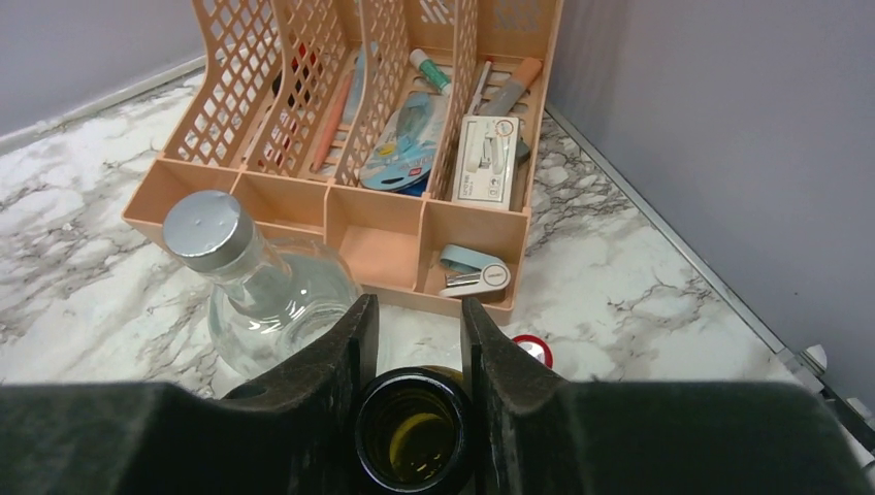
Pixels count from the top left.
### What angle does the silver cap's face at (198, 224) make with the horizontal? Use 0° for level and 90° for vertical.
1 deg

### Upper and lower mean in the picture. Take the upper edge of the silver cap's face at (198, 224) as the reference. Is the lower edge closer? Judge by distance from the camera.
Yes

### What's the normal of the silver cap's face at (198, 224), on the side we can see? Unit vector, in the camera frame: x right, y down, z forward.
[-0.03, -0.45, -0.89]

